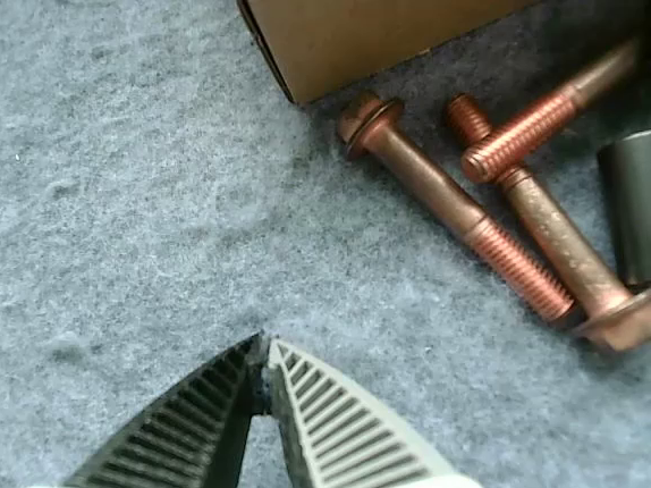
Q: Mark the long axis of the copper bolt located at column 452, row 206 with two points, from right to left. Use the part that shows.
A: column 565, row 314 and column 348, row 106
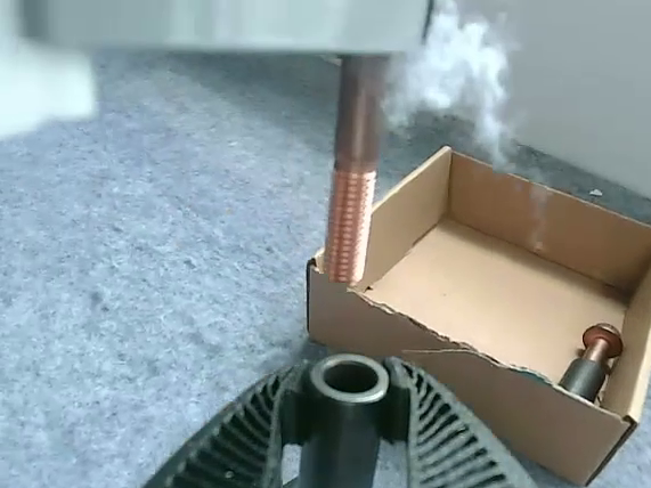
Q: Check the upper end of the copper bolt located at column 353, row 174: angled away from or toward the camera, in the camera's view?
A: toward
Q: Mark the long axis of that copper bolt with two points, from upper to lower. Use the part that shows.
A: column 365, row 54 and column 342, row 283
